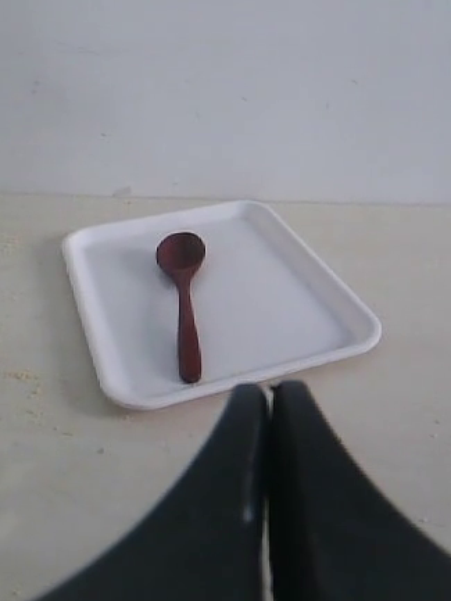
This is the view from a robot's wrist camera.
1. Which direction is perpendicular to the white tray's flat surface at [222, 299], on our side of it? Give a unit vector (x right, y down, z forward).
[-0.04, -0.84, -0.54]
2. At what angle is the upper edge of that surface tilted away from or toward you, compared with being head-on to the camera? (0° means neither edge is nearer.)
away by 57 degrees
